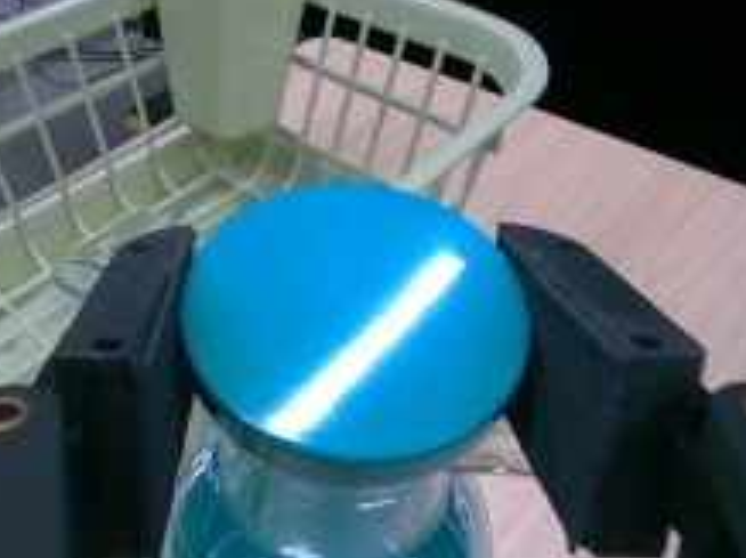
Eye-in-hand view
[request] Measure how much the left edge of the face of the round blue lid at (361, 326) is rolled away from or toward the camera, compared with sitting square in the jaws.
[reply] Toward the camera by 2°
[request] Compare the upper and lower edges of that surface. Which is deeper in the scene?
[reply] The upper edge
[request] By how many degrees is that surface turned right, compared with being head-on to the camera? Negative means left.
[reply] 8
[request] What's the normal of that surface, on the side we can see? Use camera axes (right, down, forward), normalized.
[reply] (0.13, -0.64, -0.76)
